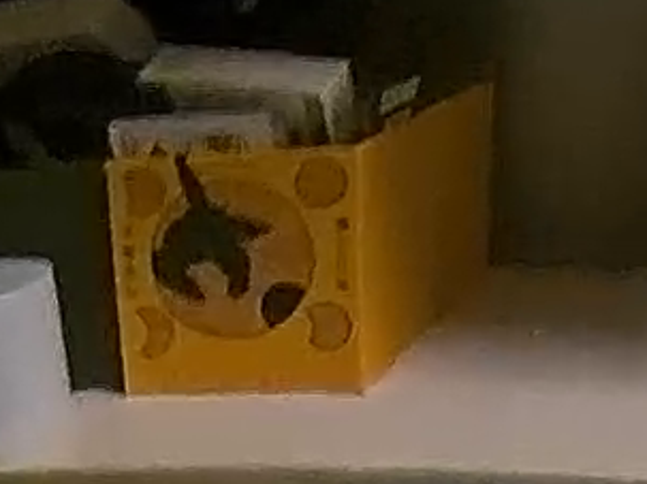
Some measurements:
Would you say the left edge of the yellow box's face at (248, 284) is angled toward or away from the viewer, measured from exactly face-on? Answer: away from the viewer
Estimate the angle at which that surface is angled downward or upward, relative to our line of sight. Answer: 15 degrees downward
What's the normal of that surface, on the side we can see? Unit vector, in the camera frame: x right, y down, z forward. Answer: x=-0.27, y=0.21, z=-0.94
